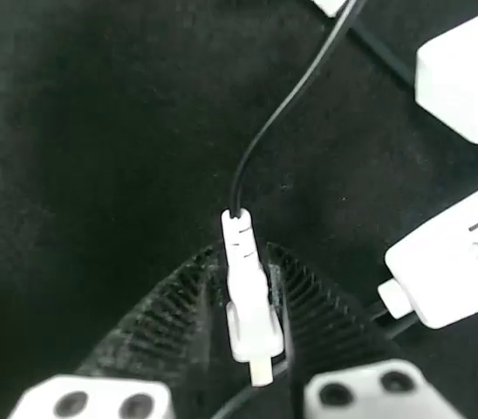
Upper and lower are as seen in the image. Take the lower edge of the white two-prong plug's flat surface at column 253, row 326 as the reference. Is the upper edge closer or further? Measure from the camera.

Closer

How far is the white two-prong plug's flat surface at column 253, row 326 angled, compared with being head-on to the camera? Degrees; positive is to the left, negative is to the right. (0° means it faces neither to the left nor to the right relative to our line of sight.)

4

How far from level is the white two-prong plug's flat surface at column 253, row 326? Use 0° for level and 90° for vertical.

3°

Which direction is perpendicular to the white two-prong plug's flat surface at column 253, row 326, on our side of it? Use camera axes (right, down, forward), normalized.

(-0.10, 0.08, -0.99)

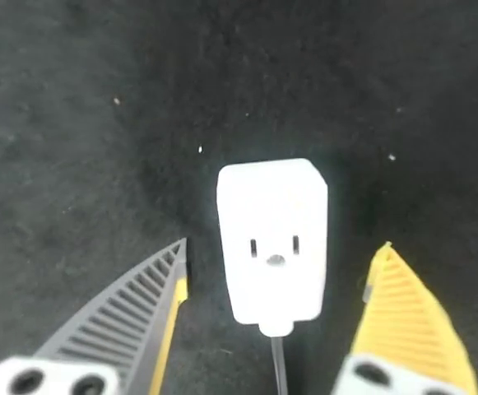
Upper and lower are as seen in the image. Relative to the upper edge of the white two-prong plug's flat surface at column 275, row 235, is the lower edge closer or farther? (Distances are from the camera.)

Farther

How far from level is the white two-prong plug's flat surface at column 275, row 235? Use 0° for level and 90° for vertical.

5°

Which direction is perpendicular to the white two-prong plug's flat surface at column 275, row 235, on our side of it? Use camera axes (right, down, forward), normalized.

(0.04, 0.43, -0.90)

